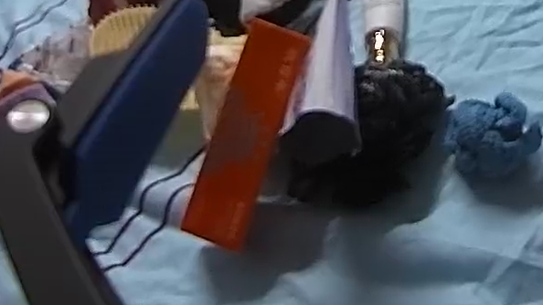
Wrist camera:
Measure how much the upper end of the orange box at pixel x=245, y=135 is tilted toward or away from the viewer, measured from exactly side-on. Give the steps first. Ends: upper x=285, y=28; lower x=208, y=241
Axis, lower to upper (right, down, forward): x=0.34, y=-0.94, z=-0.01
Result: 0 degrees.
